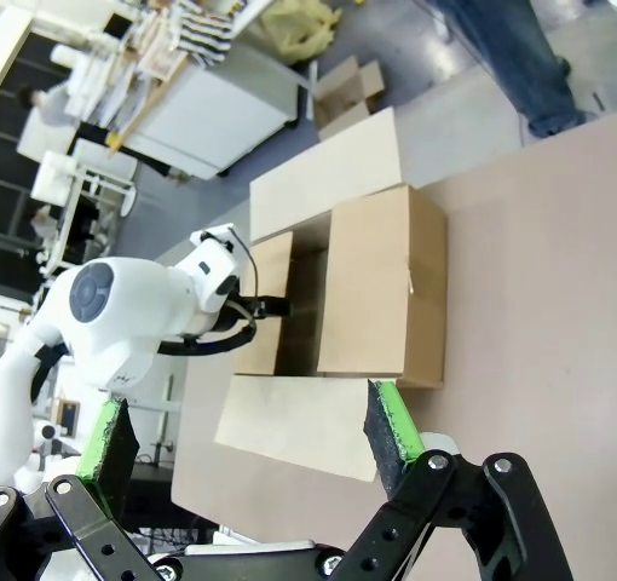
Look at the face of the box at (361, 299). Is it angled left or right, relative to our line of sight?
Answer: Left.
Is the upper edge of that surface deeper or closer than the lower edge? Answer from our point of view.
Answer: Deeper.
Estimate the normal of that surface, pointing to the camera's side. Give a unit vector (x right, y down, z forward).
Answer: [-0.71, -0.22, -0.67]
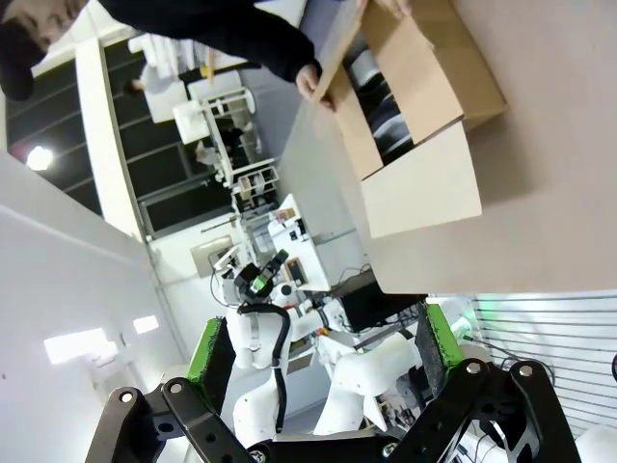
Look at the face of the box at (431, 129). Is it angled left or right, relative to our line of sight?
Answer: Left.
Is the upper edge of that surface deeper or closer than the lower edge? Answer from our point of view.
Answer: Closer.
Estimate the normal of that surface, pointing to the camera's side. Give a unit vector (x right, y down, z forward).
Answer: [-0.90, 0.34, -0.27]
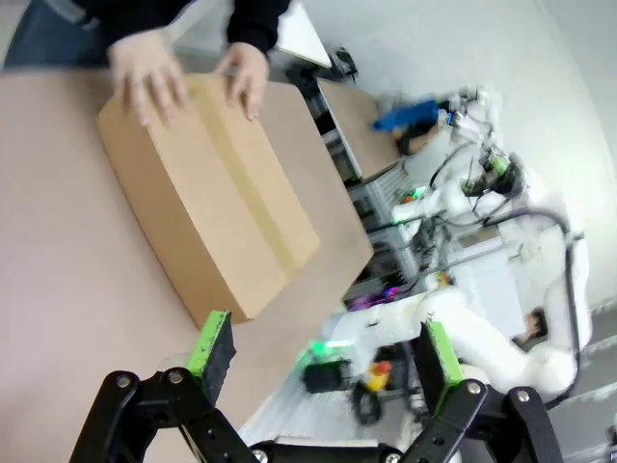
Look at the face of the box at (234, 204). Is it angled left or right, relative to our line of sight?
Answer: Right.
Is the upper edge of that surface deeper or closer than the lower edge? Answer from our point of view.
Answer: Deeper.
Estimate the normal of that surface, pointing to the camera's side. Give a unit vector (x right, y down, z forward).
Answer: [0.80, -0.33, -0.50]
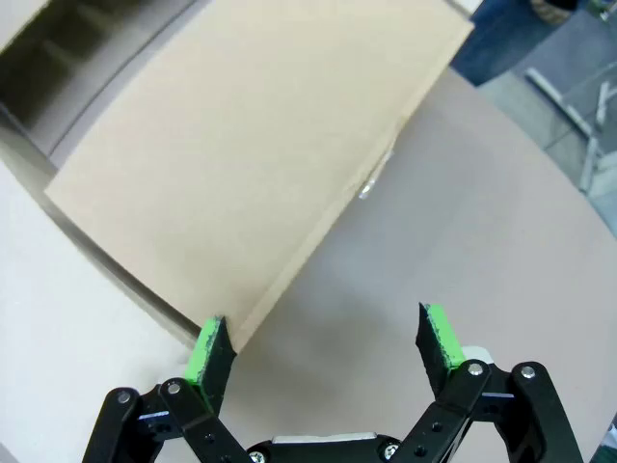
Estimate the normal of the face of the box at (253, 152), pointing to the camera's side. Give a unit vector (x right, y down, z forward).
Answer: [0.12, -0.09, -0.99]
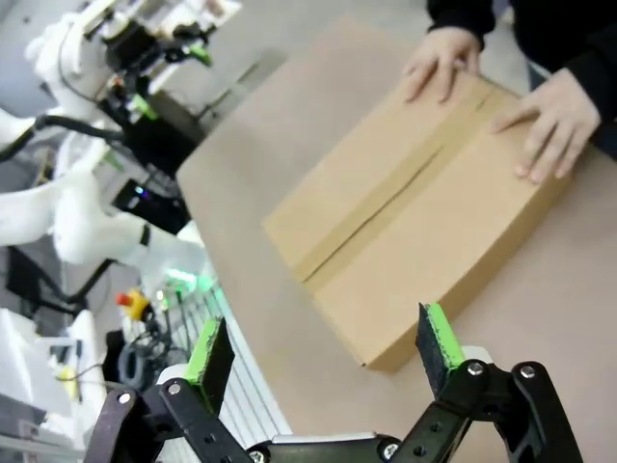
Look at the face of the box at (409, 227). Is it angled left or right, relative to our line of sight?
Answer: Left.
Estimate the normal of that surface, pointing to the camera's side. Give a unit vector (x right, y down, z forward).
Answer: [-0.50, -0.40, -0.77]
